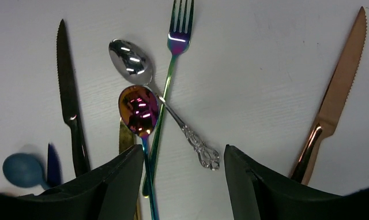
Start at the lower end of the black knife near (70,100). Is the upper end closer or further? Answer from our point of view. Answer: Further.
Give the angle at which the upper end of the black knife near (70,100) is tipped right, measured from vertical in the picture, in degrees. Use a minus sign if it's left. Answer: -9
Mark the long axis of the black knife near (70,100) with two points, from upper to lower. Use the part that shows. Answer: (57,19) and (83,175)
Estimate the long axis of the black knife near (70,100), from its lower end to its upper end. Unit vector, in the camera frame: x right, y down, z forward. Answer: [-0.19, -0.98, 0.08]
